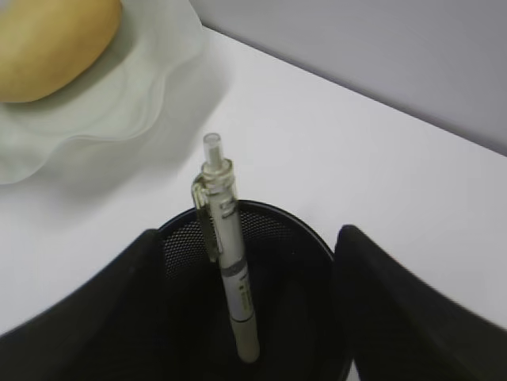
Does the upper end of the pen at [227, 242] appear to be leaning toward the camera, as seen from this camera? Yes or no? Yes
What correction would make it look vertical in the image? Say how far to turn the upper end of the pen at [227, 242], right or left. Turn it 11° right
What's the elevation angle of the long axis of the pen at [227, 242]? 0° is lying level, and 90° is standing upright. 62°
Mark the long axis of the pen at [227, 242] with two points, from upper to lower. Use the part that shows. [205, 134] and [251, 362]
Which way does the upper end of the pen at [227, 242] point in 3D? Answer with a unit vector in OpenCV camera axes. x=-0.10, y=-0.77, z=-0.63
